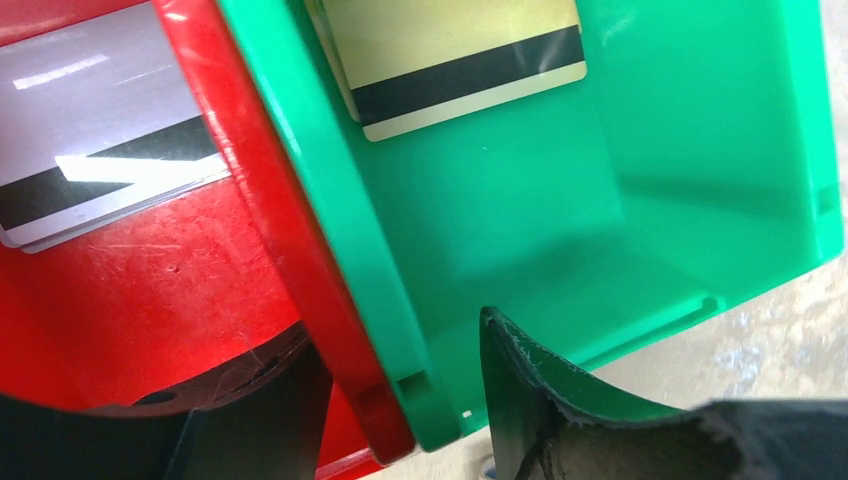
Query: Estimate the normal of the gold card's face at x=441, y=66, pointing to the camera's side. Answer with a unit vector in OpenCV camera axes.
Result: (0.19, 0.22, -0.96)
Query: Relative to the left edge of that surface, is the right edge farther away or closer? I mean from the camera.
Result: farther away
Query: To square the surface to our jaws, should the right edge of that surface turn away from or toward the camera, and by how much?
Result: turn it toward the camera by 12 degrees
